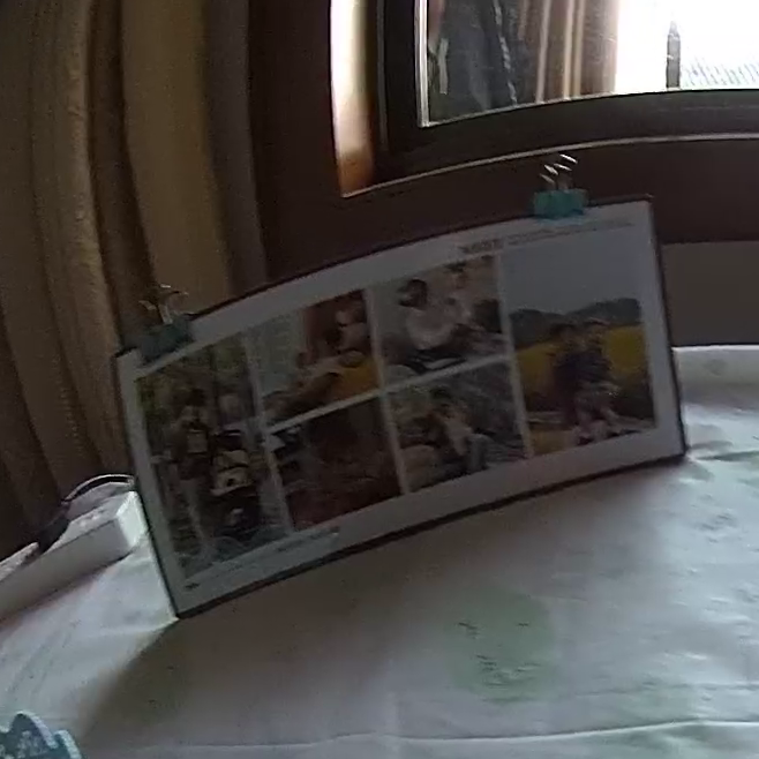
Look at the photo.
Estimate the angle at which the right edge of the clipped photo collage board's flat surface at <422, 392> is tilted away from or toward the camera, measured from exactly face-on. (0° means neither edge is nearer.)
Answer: 3° toward
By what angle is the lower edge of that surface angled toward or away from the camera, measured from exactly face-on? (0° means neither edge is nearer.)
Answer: 0°
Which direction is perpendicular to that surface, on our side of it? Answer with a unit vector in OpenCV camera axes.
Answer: [-0.12, -0.02, -0.99]
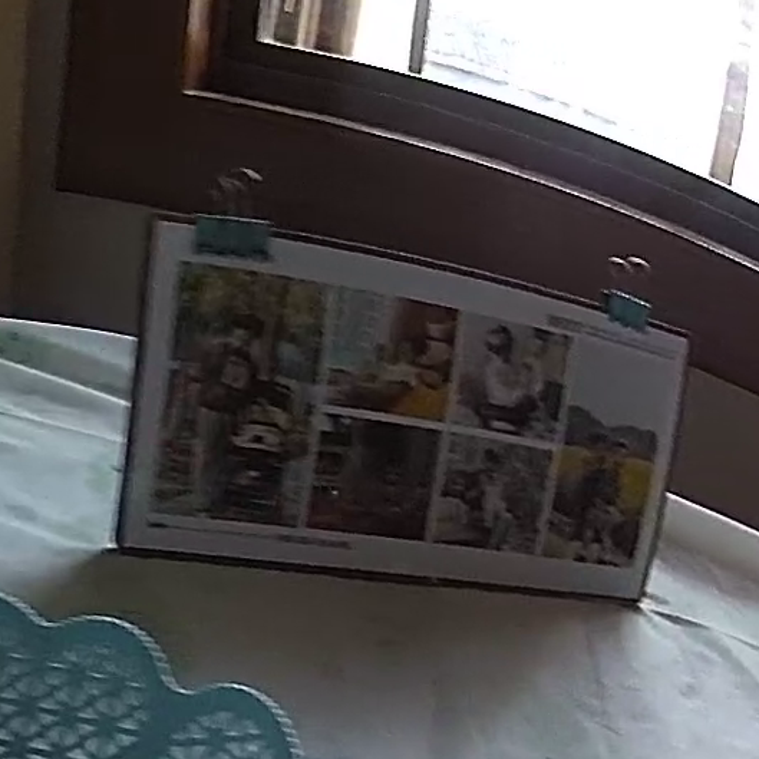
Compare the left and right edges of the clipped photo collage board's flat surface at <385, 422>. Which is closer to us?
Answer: left
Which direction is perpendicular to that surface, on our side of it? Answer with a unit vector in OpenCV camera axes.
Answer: [0.39, 0.09, -0.92]
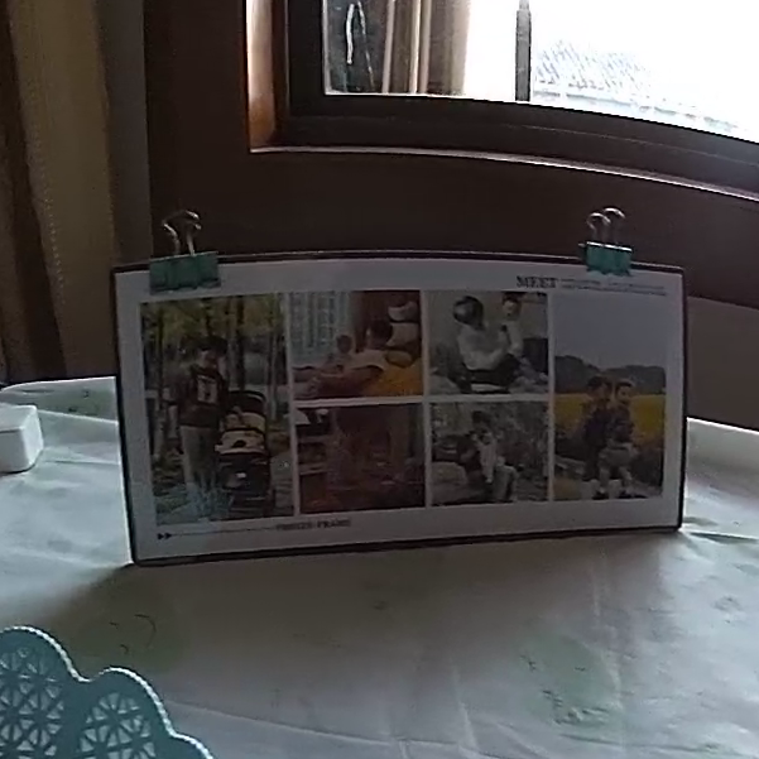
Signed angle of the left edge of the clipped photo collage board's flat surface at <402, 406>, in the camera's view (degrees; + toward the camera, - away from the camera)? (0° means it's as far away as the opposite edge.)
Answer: 12
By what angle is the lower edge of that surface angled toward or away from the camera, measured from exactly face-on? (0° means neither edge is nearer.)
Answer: 4° away
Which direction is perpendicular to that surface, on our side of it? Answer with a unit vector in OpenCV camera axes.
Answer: [0.18, 0.03, -0.98]
